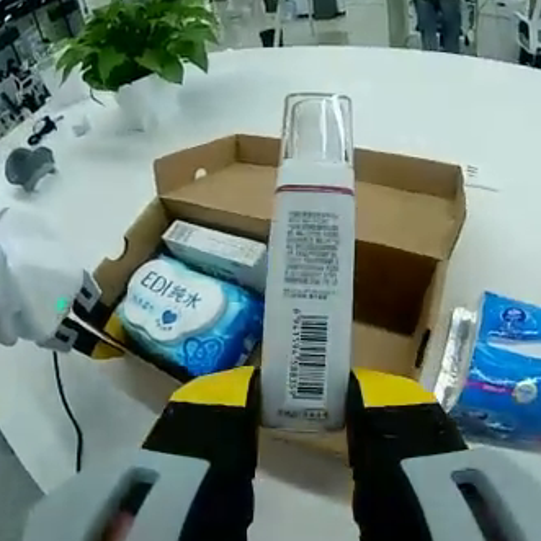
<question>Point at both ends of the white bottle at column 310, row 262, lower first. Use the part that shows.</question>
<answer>column 300, row 430 and column 317, row 93</answer>
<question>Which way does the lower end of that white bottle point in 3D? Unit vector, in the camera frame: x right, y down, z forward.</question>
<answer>x=-0.07, y=0.99, z=-0.11</answer>
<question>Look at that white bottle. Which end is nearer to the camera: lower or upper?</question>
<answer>lower</answer>
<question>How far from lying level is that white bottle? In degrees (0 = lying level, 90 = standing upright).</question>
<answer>31°</answer>
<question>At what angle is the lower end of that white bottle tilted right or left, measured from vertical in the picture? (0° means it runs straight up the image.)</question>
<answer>left by 3°</answer>
